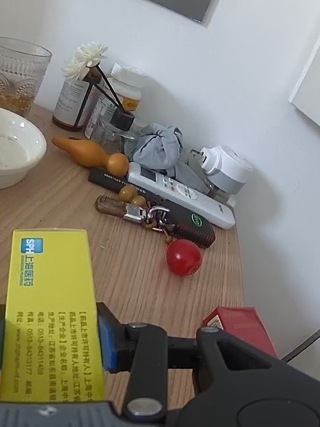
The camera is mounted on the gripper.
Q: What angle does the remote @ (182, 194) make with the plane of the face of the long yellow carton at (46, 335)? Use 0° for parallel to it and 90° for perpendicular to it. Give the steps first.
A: Ends: left (127, 169); right (235, 222)
Axis, right to left (right, down, forward): (-0.87, -0.39, -0.30)
Other normal: (0.26, -0.67, -0.70)
Result: 14°
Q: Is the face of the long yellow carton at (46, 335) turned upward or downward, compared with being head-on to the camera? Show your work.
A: Normal (right, down, forward): (0.26, -0.67, -0.70)
Result: up
